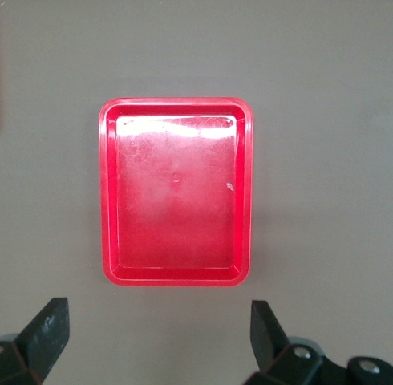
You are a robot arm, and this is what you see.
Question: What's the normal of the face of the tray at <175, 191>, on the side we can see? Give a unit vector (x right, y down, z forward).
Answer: x=0.02, y=0.11, z=-0.99

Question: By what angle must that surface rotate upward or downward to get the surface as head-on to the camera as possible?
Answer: Turn it 6° upward.

